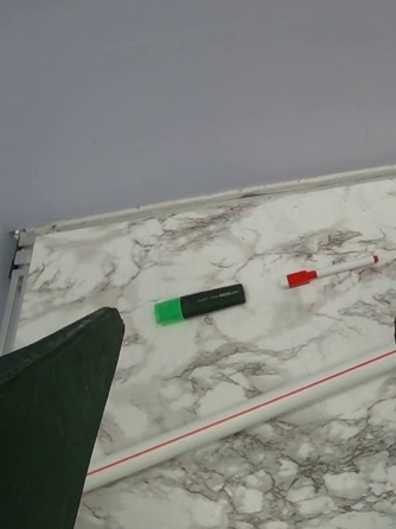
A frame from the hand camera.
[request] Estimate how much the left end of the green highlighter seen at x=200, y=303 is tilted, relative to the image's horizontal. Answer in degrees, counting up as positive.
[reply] -14
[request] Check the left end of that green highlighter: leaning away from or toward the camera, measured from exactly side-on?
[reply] Away
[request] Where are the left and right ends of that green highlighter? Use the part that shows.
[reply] x=155, y=315 and x=244, y=292
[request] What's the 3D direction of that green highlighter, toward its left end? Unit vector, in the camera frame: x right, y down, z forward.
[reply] (-0.96, 0.24, 0.13)
